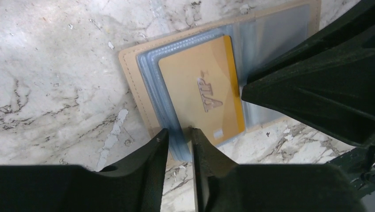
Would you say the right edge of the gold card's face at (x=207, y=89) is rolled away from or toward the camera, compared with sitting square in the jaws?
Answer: away from the camera
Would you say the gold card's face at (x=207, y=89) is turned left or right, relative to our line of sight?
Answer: right
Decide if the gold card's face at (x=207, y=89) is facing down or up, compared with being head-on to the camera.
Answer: down
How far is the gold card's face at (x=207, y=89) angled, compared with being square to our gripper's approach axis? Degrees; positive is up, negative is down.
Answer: 28
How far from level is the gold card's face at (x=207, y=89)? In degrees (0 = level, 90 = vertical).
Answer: 2 degrees
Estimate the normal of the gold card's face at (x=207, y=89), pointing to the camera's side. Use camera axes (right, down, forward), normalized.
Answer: [0.32, 0.34, -0.88]
